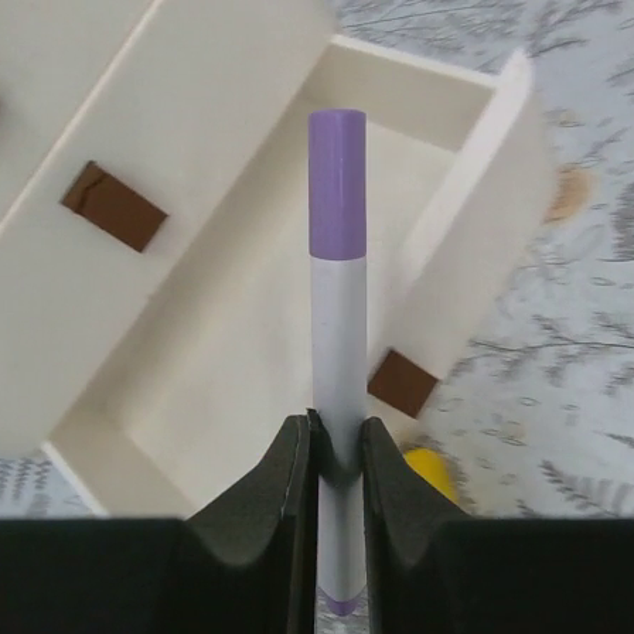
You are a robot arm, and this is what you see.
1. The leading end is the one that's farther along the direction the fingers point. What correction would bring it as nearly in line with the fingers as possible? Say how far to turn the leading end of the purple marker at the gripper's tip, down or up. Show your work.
Ends: upper <335, 109>; lower <344, 614>
Axis, lower to upper (right, down, forward): [-0.02, -0.99, -0.13]
Fingers: [0.04, -0.73, 0.68]
Result: Turn it 50 degrees down.
